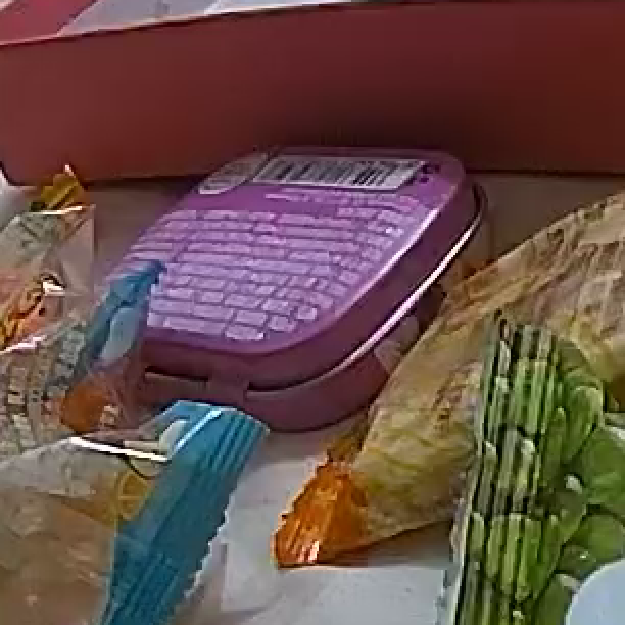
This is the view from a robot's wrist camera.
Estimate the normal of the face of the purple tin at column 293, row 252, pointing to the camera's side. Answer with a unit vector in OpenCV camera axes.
x=-0.38, y=-0.75, z=-0.55
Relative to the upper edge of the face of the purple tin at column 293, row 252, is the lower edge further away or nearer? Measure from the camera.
Nearer.
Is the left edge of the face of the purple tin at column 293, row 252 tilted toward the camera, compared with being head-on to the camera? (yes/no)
No.
